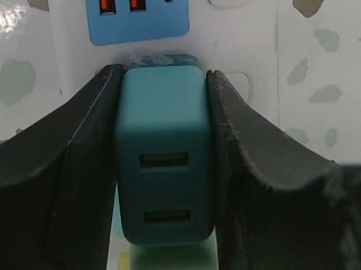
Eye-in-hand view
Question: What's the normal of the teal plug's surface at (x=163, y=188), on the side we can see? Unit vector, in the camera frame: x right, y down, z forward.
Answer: [0.09, 0.49, -0.87]

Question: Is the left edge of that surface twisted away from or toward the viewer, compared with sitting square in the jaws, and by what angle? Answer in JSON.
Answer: {"direction": "toward", "degrees": 5}

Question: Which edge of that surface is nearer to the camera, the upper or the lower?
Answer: upper

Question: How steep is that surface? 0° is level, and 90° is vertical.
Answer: 8 deg

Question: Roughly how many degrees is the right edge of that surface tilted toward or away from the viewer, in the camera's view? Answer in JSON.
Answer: {"direction": "away", "degrees": 4}

